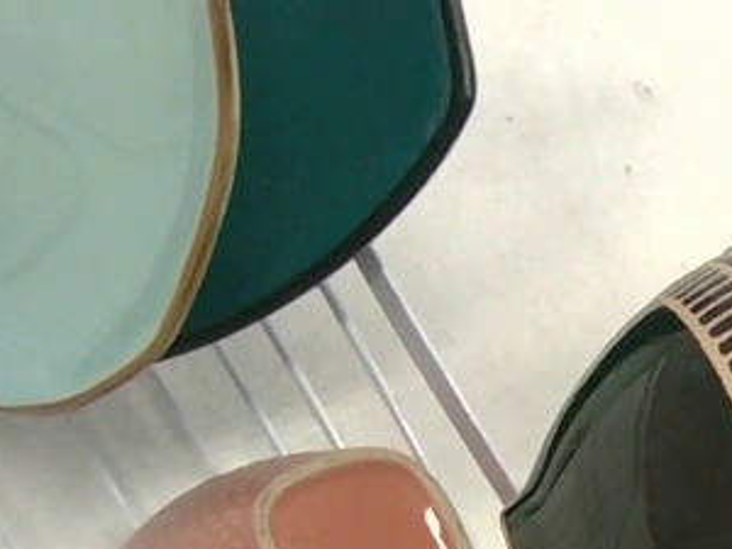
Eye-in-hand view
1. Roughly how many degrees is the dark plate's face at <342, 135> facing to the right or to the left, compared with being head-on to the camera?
38 deg left
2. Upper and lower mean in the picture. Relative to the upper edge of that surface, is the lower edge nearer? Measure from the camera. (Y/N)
N
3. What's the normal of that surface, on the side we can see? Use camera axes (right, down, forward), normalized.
[-0.59, 0.24, -0.77]
